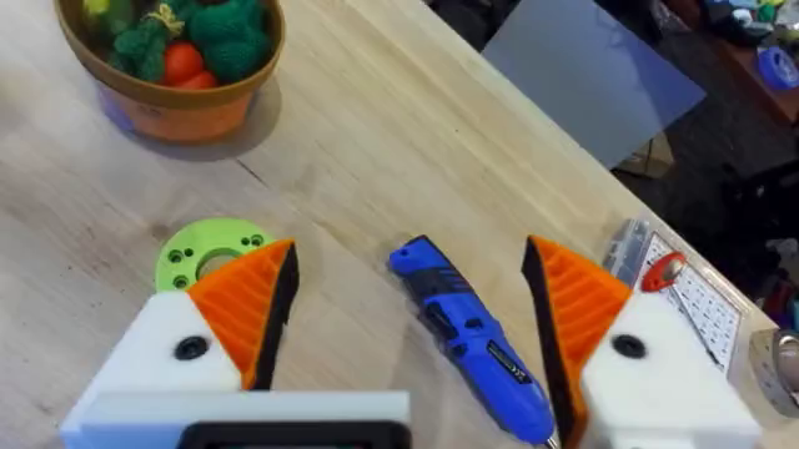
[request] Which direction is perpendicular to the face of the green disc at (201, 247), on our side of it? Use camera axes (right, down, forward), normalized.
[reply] (0.38, -0.37, -0.85)
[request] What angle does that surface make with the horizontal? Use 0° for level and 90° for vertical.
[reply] 3°
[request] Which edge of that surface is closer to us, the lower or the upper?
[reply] the lower edge
